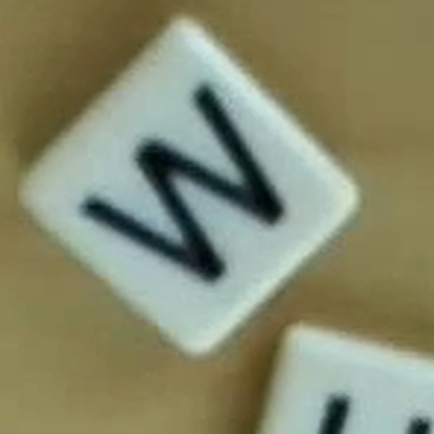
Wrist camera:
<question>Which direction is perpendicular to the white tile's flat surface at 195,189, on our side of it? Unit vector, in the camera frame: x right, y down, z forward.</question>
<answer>[0.00, 0.29, -0.96]</answer>
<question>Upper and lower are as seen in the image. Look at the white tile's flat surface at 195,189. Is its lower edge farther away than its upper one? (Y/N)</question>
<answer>Y</answer>
